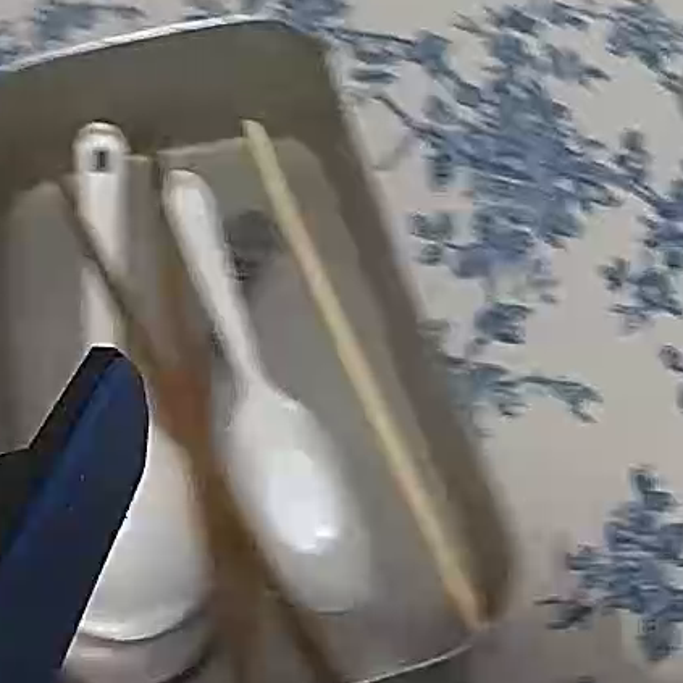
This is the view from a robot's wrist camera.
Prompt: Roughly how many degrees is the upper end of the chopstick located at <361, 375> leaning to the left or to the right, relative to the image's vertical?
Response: 25 degrees left

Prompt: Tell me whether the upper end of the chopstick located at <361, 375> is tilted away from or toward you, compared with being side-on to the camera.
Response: away

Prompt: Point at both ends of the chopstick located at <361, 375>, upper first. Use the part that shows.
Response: <246, 120> and <485, 626>

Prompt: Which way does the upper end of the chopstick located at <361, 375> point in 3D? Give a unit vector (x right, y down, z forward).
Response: x=-0.37, y=-0.80, z=0.47

